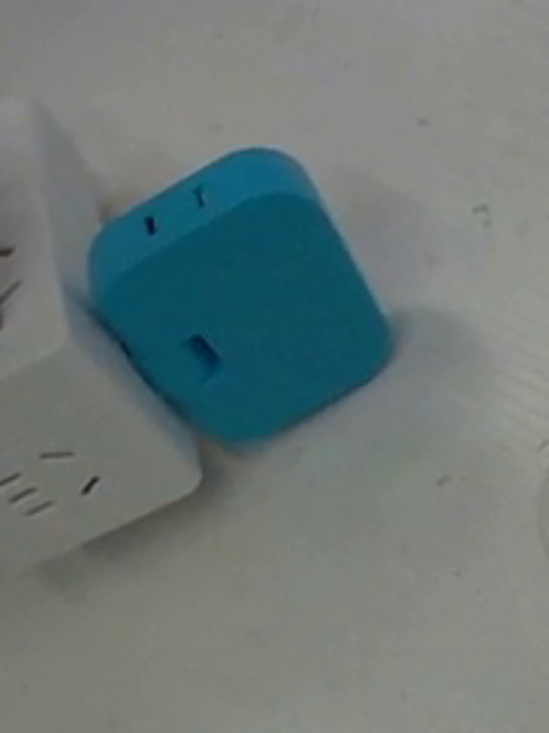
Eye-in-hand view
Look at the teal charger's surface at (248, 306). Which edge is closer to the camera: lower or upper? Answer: upper
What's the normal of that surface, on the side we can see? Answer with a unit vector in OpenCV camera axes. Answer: x=0.26, y=0.65, z=-0.71
